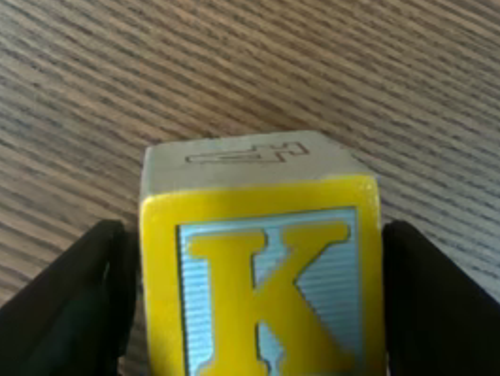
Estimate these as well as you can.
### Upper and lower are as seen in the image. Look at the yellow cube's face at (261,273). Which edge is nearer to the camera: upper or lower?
the upper edge

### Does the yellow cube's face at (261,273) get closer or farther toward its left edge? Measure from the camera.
closer

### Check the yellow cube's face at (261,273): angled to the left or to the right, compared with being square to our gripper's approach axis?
to the right

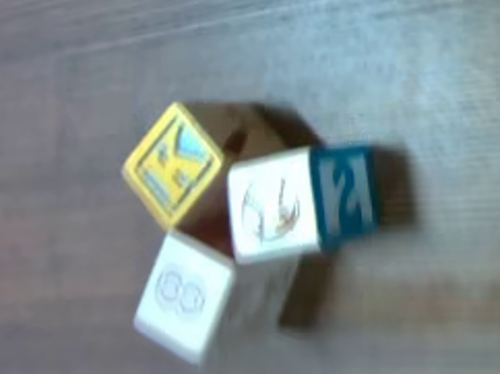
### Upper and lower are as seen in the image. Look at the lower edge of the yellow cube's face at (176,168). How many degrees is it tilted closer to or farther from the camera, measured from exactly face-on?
farther from the camera by 3°

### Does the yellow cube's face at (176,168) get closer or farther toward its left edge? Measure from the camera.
farther

